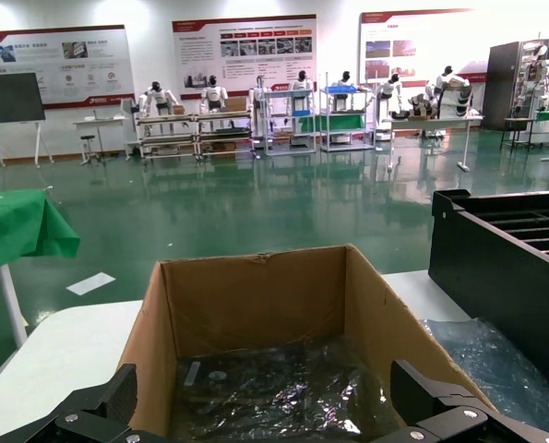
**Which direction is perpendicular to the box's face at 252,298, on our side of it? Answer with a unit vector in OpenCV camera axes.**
x=0.15, y=0.28, z=-0.95

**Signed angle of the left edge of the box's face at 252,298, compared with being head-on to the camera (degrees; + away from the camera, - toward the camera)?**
-6

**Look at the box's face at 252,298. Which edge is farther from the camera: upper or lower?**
the lower edge

